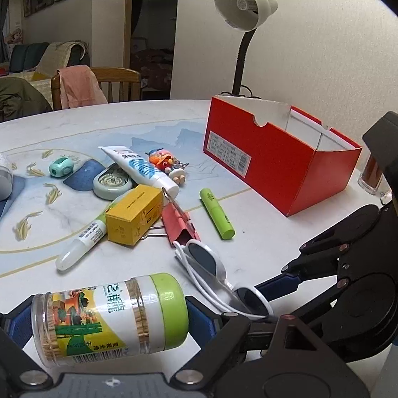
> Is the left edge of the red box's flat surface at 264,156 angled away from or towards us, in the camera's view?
away
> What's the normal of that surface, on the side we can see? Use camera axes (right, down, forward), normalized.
[-0.76, 0.21, -0.61]
